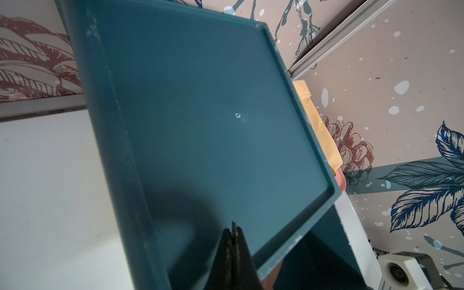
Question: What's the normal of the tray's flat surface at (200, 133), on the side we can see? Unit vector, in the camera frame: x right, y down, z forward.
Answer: x=0.52, y=-0.29, z=-0.80

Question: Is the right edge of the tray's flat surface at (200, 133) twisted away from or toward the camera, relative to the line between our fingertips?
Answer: Away.

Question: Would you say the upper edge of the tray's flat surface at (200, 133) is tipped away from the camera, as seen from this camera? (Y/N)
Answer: Y

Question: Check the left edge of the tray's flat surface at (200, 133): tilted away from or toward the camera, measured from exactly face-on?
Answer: Toward.

